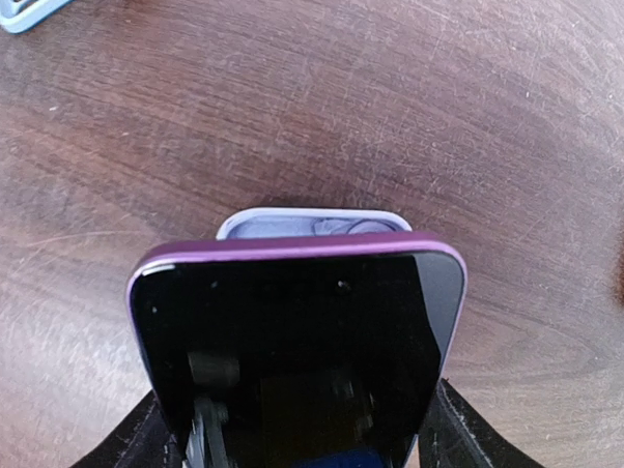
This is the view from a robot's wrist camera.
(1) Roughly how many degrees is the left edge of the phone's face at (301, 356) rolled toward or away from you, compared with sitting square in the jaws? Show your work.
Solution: Normal (right, down, forward): (0.13, 0.37, -0.92)
Line between the fingertips: (1.00, -0.02, 0.03)
Result: Toward by 6°.
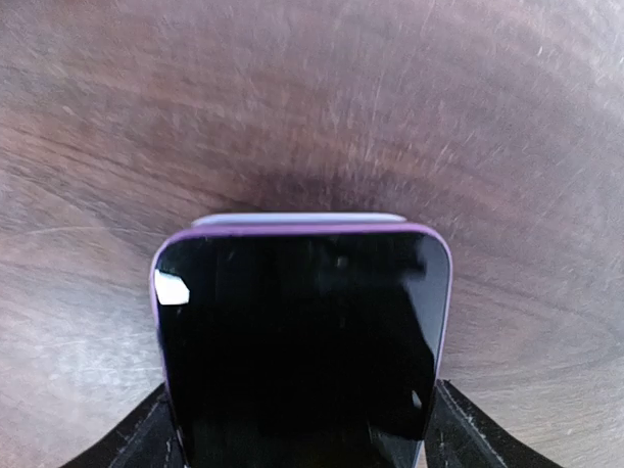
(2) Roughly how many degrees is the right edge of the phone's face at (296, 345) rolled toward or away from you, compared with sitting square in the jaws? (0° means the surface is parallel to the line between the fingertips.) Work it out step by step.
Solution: Normal (right, down, forward): (0.14, 0.08, -0.99)
Line between the fingertips: (1.00, -0.02, 0.01)
Result: Away by 7°.
